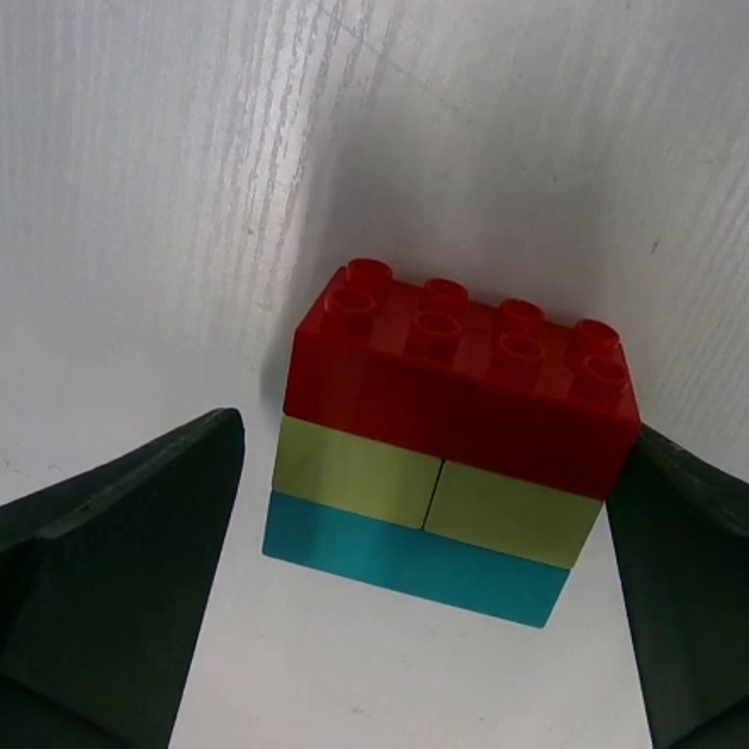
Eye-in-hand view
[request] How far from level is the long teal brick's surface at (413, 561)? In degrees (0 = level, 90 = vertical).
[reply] 3°
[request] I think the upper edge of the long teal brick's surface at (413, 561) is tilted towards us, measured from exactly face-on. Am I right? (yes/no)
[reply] Yes
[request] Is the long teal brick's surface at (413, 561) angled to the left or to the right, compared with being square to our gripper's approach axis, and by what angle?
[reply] Left by 4°
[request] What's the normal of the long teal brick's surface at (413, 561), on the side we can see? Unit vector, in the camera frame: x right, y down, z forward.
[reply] x=-0.16, y=0.51, z=-0.85
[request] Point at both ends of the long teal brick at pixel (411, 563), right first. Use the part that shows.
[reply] (562, 602) and (262, 523)
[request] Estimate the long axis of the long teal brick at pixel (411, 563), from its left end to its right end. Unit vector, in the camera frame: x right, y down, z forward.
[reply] x=0.96, y=0.28, z=-0.02
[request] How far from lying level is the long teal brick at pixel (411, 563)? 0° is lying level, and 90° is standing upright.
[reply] 2°
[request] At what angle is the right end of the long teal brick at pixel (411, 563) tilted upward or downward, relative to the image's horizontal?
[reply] Down by 15°
